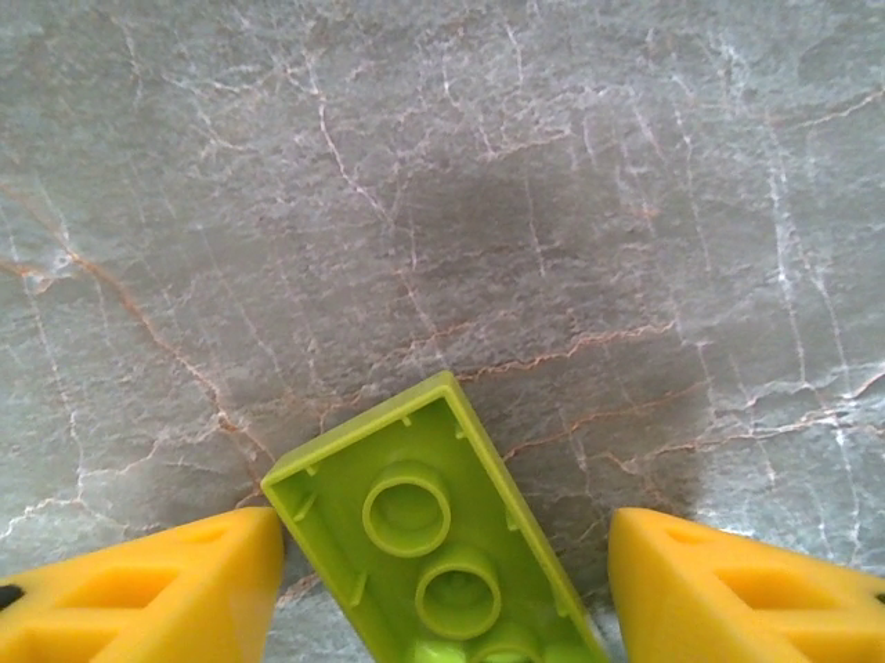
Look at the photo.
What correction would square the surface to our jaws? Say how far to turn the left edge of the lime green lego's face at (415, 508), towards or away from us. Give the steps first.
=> Normal (right, down, forward): (-0.03, 0.17, -0.98)
Line between the fingertips: (1.00, -0.02, -0.01)
Result: Turn it 1 degree towards us
